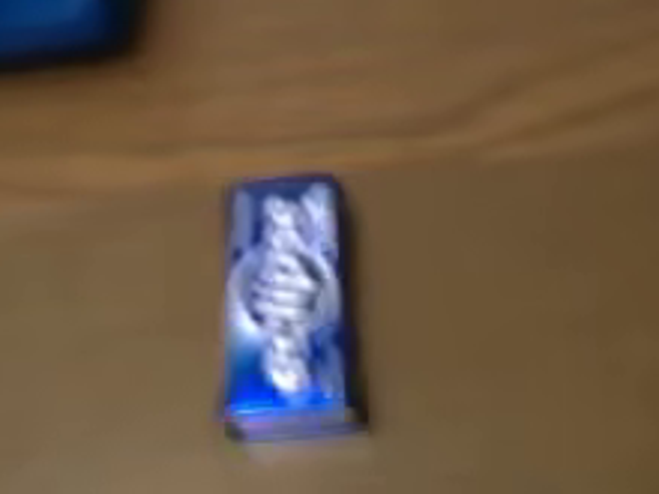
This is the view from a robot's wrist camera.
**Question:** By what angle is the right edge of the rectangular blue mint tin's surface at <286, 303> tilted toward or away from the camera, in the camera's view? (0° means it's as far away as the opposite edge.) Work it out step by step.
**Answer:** Normal (right, down, forward): [-0.13, -0.46, -0.88]
Result: toward by 10°

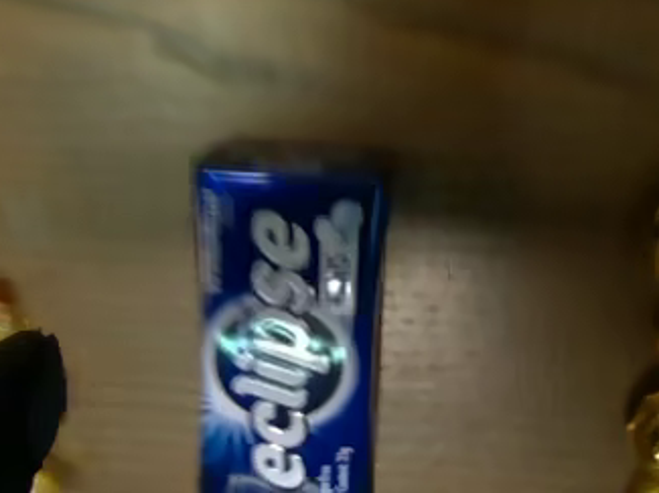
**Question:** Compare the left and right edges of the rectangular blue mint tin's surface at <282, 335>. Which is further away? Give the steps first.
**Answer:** Normal (right, down, forward): [-0.10, 0.36, -0.93]
Result: left

